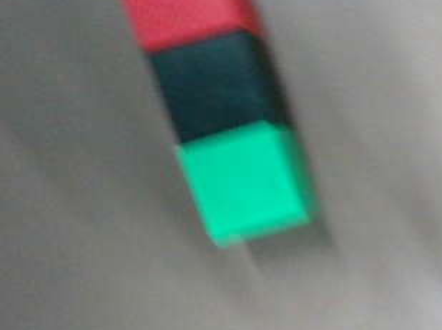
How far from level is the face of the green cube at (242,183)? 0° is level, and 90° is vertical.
6 degrees

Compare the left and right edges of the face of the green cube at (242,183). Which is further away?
The left edge

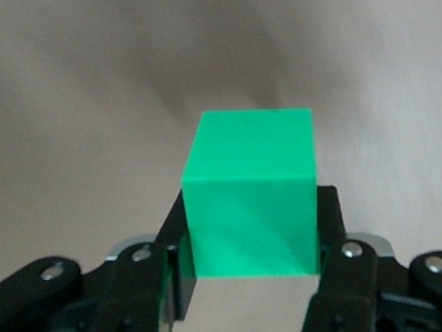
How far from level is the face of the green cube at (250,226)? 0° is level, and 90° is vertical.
8 degrees

